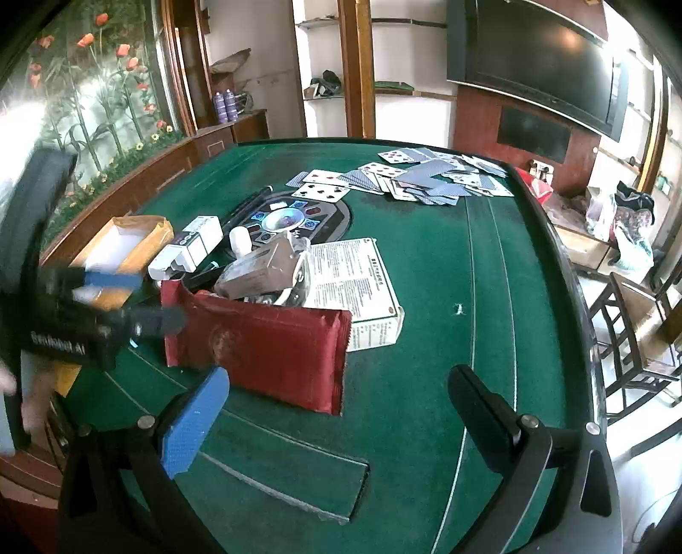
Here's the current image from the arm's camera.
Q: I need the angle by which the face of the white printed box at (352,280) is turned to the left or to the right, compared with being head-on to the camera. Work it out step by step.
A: Normal (right, down, forward): [-0.08, -0.70, -0.71]
Result: 4 degrees to the left
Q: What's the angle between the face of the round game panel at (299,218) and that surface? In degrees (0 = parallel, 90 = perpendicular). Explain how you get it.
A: Normal (right, down, forward): [-0.05, -0.70, -0.72]
Other normal: [-0.08, -0.70, -0.71]
Result: 1 degree
